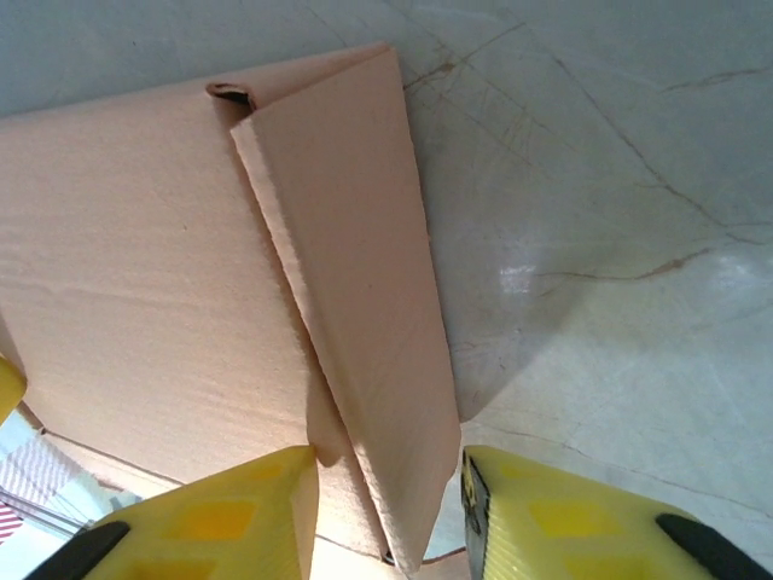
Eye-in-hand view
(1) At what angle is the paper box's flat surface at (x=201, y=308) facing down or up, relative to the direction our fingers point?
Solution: 8 degrees down
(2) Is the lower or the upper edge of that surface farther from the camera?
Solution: The lower edge
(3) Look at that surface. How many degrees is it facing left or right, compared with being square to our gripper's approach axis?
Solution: 28 degrees left
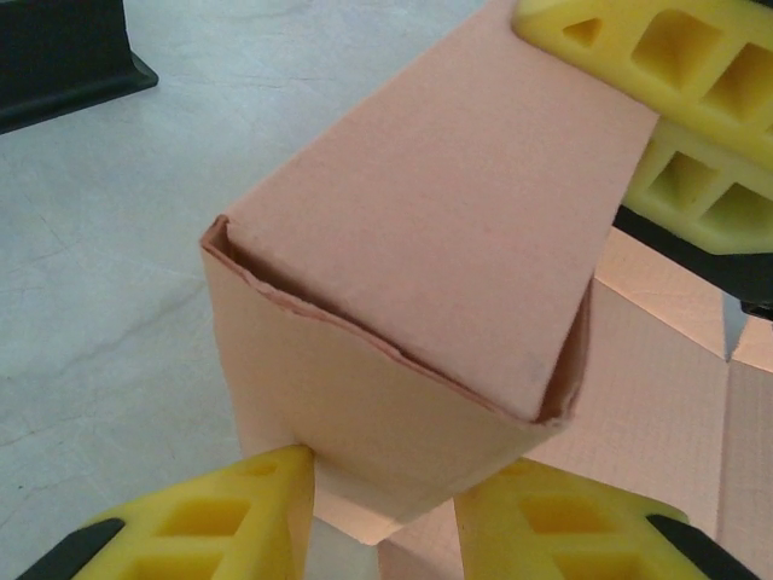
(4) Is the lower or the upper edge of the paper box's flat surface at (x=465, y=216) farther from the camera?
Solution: The upper edge
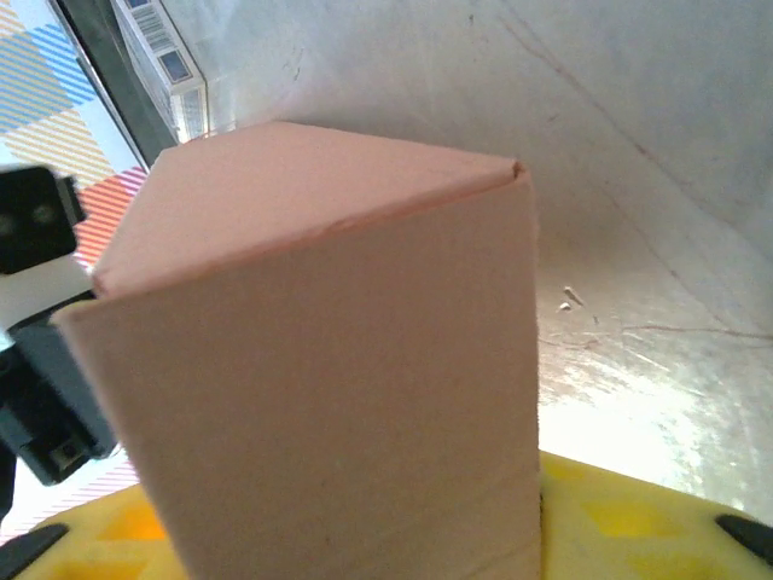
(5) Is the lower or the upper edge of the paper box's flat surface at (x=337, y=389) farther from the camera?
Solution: The lower edge
